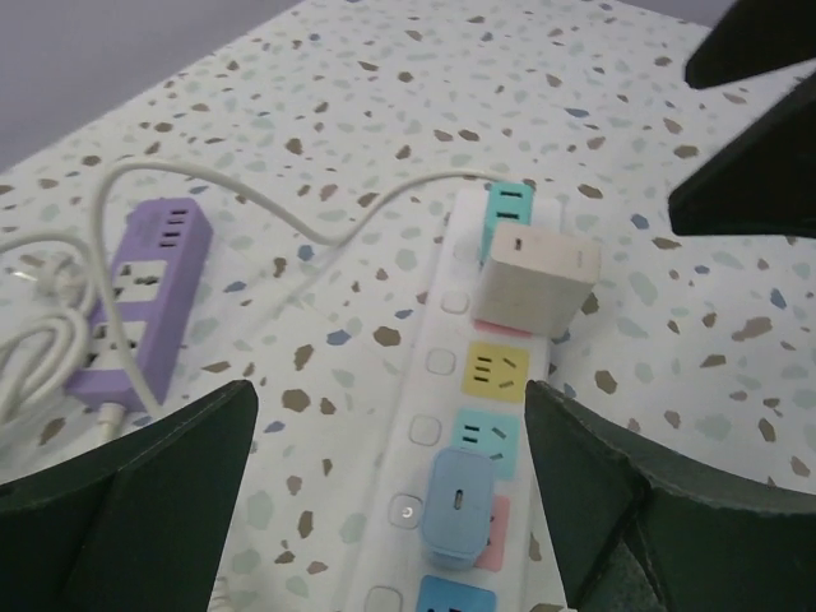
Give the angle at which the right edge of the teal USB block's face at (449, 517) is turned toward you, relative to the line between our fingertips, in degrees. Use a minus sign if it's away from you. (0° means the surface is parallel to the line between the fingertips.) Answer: 4
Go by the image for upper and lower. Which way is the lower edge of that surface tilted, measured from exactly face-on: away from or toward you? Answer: toward
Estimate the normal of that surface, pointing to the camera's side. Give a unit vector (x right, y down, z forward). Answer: [-0.07, -0.57, -0.82]
